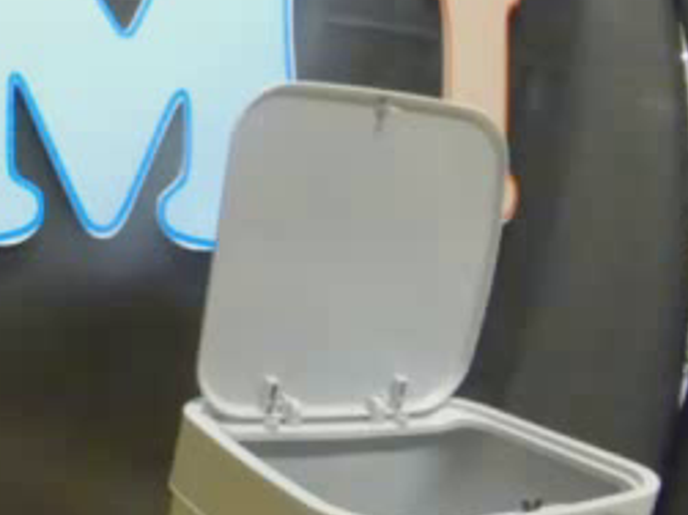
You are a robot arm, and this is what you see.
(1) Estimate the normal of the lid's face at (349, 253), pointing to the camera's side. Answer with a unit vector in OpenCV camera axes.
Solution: (0.51, 0.15, -0.84)
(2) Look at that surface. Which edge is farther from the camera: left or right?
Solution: the right edge
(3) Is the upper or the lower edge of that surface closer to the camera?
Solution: the upper edge
